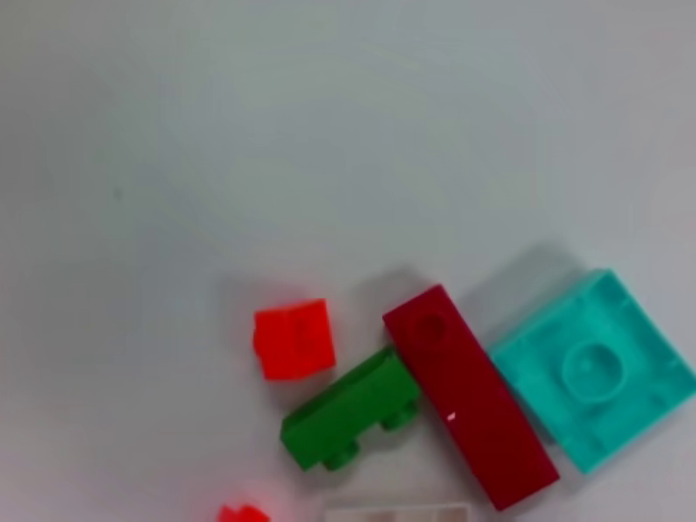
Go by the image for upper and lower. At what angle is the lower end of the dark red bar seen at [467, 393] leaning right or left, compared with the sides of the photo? right by 33°
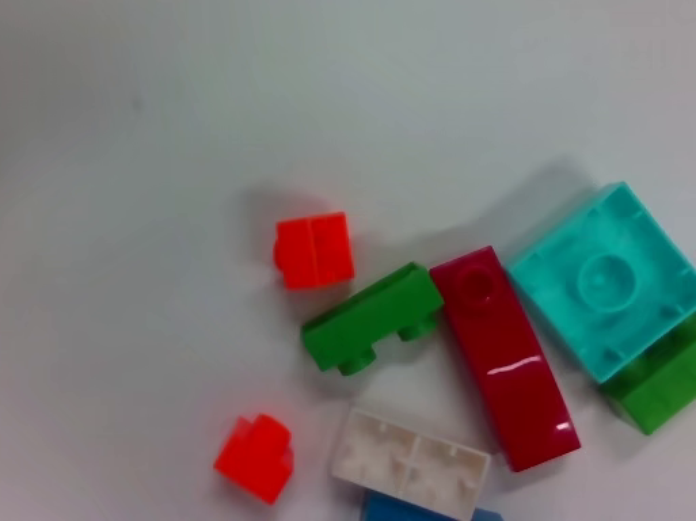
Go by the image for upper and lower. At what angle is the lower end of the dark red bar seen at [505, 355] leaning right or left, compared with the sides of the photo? right by 23°
